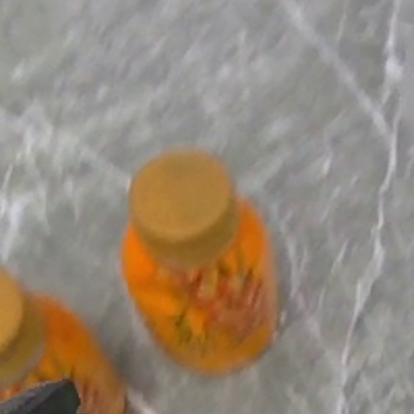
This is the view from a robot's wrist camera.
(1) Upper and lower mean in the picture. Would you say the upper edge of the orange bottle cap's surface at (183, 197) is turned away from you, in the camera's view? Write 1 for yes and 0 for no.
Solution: 1
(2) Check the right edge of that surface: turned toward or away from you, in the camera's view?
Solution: toward me
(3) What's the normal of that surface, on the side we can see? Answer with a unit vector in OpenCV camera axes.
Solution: [-0.16, -0.50, -0.85]
